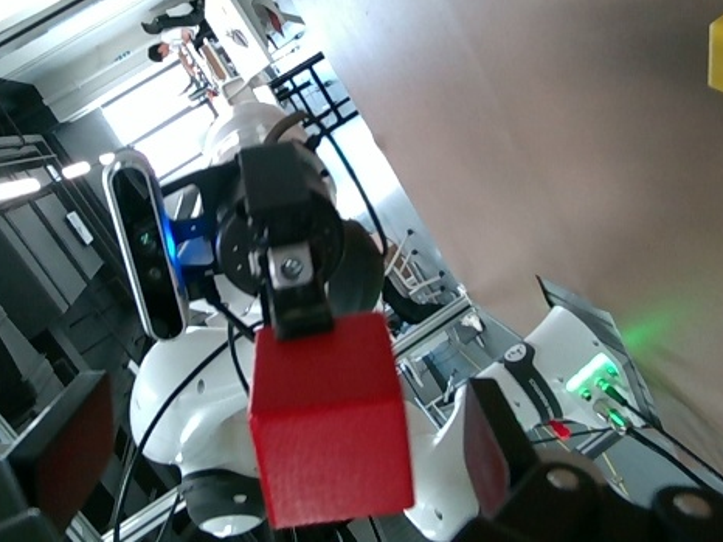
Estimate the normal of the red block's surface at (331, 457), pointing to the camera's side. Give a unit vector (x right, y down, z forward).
[0.10, 0.45, -0.89]
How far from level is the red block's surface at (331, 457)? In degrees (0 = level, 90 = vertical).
77 deg
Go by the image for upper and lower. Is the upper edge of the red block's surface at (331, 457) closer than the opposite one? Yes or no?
yes
